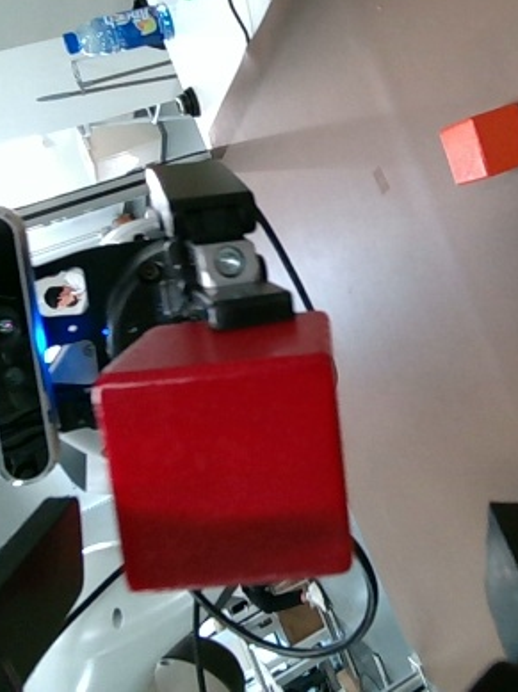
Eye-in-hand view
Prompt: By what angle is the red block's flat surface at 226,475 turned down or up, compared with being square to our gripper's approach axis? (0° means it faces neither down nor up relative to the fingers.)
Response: 7 degrees down

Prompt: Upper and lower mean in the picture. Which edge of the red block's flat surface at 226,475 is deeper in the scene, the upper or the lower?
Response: Lower

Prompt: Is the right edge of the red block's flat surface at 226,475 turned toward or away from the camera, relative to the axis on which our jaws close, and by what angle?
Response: 0 degrees

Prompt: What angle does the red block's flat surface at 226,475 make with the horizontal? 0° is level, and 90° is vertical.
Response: 65 degrees

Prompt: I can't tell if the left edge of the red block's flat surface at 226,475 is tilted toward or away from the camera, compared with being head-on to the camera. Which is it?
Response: Away

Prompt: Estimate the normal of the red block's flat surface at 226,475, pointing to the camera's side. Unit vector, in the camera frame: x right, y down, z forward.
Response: [-0.09, 0.34, -0.94]

